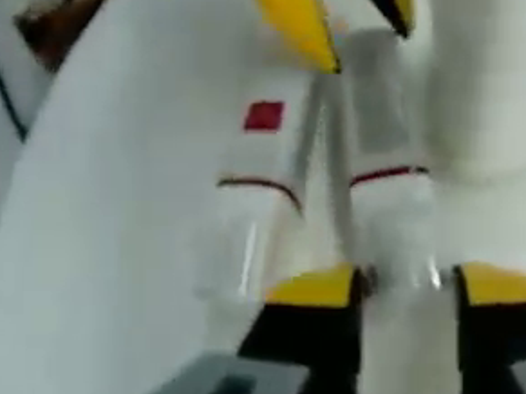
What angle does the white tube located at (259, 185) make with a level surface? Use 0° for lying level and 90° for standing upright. 1°
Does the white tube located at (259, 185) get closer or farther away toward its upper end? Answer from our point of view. Farther away
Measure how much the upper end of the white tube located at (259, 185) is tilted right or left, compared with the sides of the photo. 17° right
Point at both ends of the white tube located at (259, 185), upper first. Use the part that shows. (299, 67) and (228, 305)
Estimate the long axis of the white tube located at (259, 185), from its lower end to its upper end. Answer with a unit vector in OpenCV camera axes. (0.26, -0.86, 0.44)
